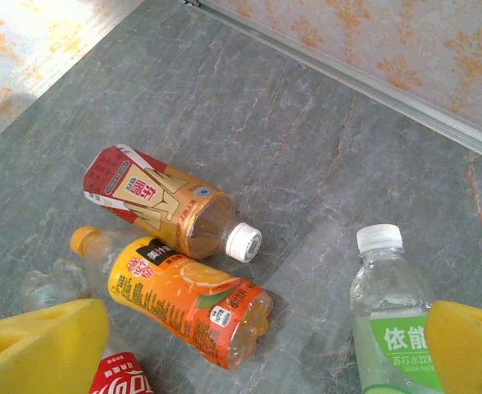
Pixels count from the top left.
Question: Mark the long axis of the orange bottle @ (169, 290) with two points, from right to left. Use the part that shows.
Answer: (261, 341) and (72, 235)

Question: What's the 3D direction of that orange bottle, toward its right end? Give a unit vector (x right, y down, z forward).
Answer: x=0.82, y=0.28, z=-0.50

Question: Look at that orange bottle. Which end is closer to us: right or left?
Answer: The right end

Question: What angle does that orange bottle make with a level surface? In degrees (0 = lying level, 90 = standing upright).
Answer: 2 deg

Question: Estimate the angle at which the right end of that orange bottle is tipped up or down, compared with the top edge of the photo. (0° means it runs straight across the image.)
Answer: Down by 29 deg

